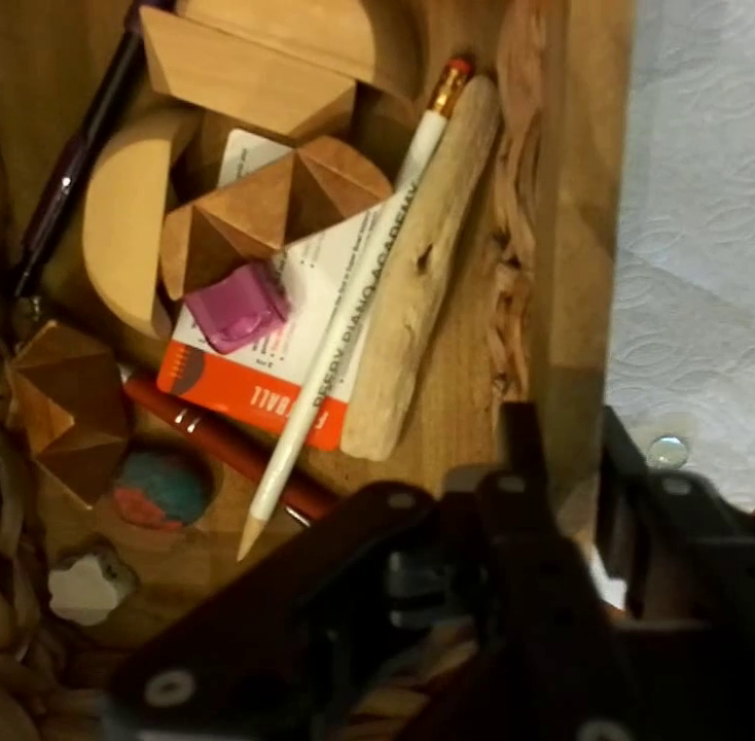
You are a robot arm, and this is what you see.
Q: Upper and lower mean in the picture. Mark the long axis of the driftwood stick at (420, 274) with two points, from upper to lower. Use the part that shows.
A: (486, 78) and (358, 457)
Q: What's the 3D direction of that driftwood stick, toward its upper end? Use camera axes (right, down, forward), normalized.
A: (0.31, -0.91, -0.27)
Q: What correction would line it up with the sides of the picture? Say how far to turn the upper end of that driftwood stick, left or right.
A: turn it left by 19 degrees
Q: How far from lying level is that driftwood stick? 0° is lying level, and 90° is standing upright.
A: 1 degree
